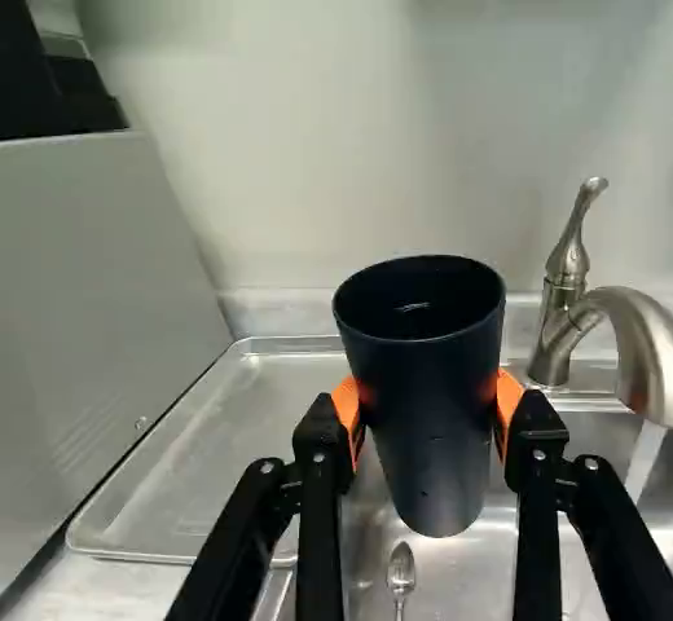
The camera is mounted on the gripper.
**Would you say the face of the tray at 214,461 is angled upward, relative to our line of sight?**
yep

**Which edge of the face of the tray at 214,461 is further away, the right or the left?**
left

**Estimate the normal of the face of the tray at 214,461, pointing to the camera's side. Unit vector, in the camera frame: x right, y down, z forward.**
(-0.16, -0.88, -0.44)

